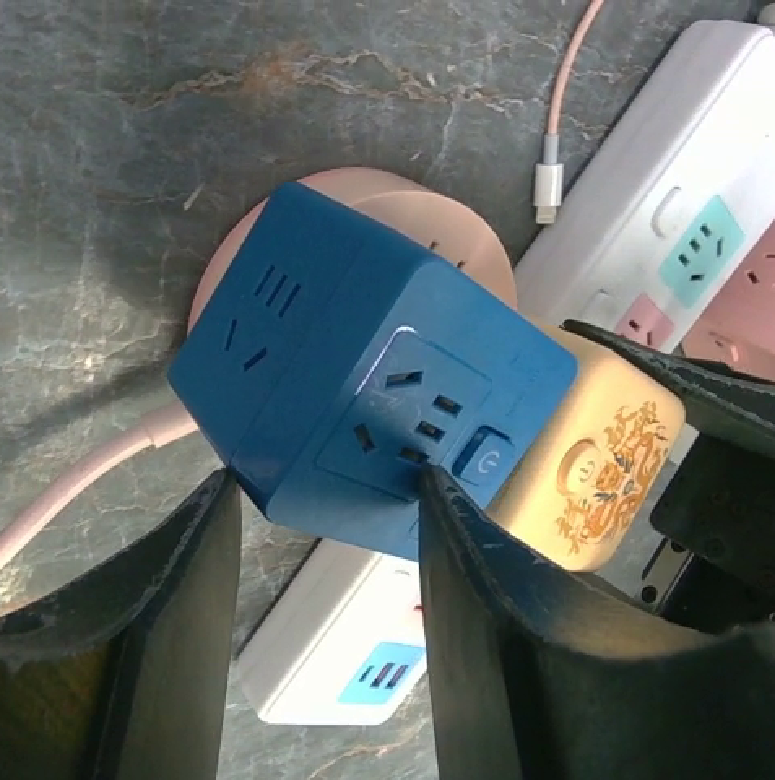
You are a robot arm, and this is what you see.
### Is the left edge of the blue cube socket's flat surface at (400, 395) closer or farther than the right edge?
Closer

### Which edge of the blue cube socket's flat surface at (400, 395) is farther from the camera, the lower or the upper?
The lower edge

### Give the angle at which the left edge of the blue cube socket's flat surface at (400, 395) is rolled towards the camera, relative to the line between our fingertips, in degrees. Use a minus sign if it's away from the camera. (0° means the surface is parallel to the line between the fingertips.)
27

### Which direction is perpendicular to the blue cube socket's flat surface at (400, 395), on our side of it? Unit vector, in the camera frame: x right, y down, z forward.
x=0.52, y=0.42, z=-0.74

